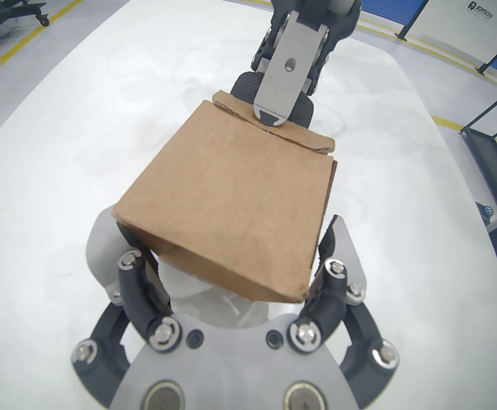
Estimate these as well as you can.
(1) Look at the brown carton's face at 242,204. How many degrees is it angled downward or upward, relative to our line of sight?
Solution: Up by 27 deg.
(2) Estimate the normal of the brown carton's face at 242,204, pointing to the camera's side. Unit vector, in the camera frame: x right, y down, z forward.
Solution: x=0.17, y=-0.45, z=-0.88
